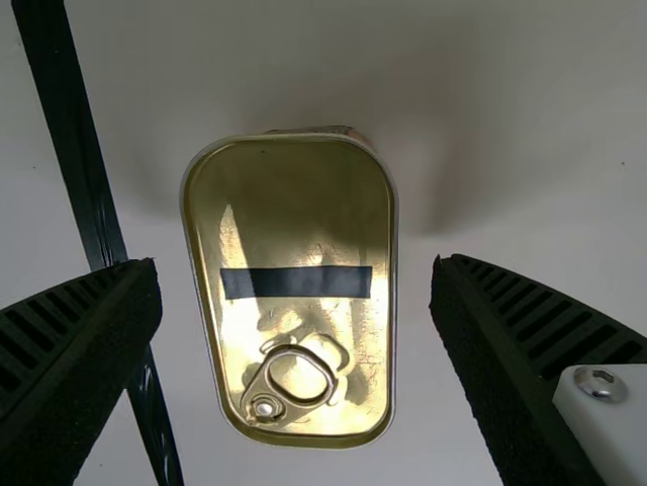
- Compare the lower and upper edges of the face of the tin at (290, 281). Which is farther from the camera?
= Lower
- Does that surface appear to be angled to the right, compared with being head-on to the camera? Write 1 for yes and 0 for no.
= 0
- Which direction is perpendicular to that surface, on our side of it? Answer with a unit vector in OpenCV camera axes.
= x=-0.10, y=0.36, z=-0.93
